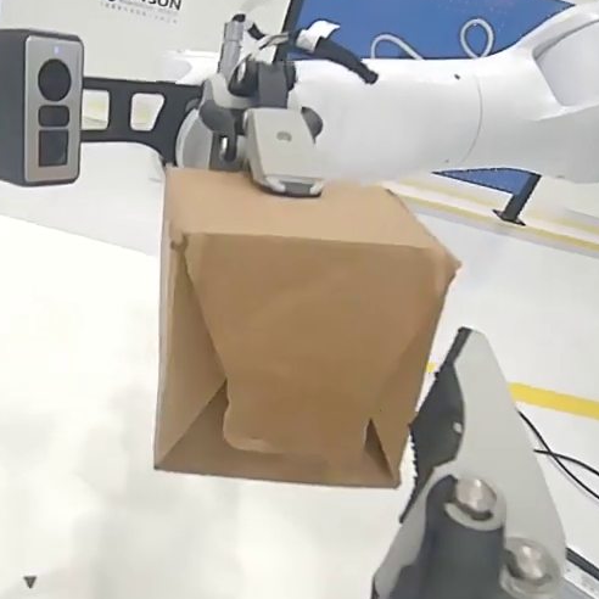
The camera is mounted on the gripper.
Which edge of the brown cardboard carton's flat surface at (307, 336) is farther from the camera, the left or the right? Right.
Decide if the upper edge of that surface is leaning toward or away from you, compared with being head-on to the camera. Toward.
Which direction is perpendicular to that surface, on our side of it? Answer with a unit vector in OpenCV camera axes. x=0.16, y=0.39, z=-0.91
